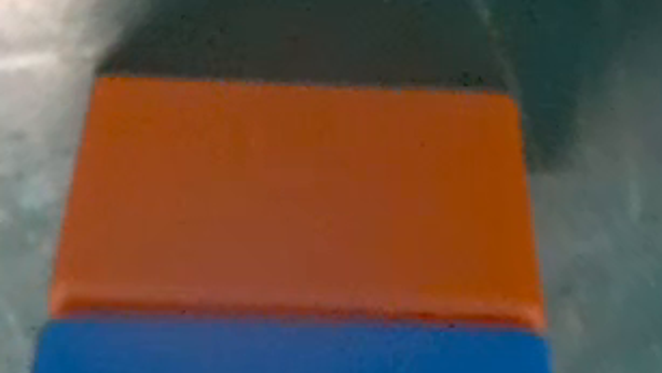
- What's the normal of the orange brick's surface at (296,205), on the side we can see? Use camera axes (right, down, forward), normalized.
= x=0.07, y=-0.72, z=-0.69
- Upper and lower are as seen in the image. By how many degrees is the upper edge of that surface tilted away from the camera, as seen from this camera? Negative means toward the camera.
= 46
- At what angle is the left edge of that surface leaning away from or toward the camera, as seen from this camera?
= Toward the camera by 5°
